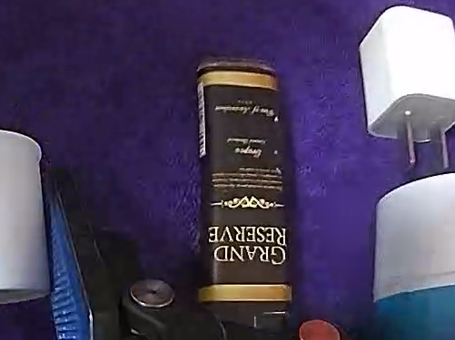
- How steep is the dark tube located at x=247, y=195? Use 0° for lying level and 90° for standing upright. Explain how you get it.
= Ends: lower x=243, y=333; upper x=239, y=57
Axis, upper to lower (right, down, forward): [0.04, 0.93, -0.36]
Up: [0.25, -0.34, -0.91]
Result: 1°
